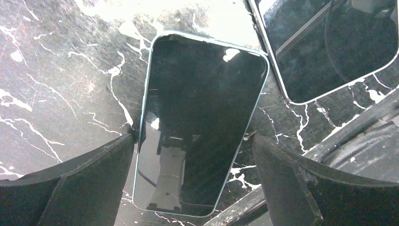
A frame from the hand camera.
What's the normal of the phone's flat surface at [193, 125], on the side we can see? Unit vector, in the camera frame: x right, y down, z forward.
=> [0.06, 0.44, -0.90]
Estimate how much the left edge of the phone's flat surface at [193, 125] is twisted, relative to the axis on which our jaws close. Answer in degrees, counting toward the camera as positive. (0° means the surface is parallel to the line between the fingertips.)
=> 2
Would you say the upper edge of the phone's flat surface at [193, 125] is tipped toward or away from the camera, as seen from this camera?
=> Toward the camera.
